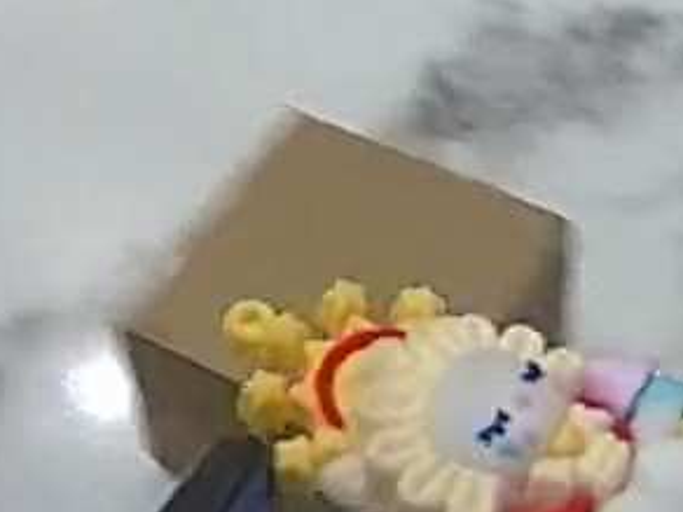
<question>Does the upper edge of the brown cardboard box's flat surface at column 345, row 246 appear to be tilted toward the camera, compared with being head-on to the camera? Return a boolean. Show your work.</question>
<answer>Normal (right, down, forward): (-0.07, -0.64, -0.76)
Result: false</answer>
